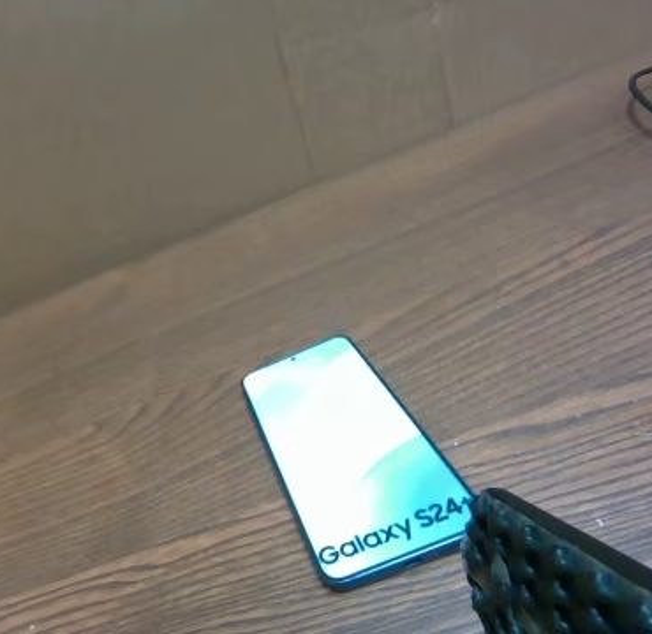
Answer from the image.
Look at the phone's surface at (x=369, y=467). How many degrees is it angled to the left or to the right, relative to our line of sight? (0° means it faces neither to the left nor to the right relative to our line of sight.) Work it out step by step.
Normal (right, down, forward): (-0.24, -0.79, -0.57)
Result: Left by 13 degrees
